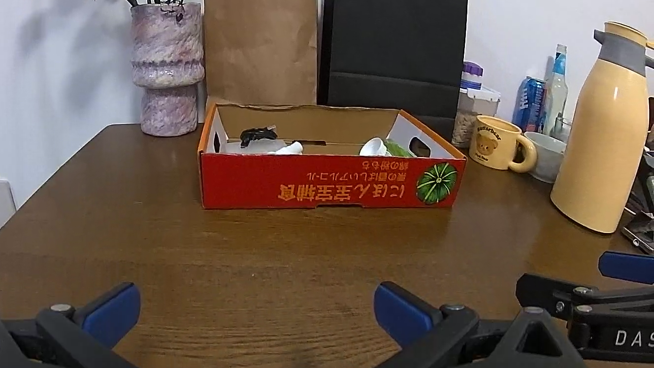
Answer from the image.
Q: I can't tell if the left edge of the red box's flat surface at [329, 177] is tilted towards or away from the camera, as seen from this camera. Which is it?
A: towards
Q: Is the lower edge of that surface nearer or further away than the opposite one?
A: further away
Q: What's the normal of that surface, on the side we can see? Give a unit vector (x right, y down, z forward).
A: x=0.20, y=0.50, z=-0.84
